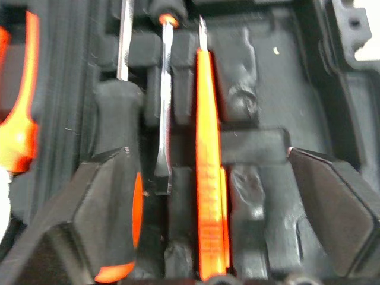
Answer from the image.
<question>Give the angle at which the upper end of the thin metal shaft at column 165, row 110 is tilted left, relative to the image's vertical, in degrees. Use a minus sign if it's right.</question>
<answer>-2</answer>
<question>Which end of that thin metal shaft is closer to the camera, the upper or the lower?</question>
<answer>Lower</answer>
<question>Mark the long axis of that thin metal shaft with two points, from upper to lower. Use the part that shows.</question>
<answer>column 167, row 23 and column 162, row 192</answer>
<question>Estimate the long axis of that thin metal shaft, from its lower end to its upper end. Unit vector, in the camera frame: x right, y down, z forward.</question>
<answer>[0.01, -0.98, 0.20]</answer>
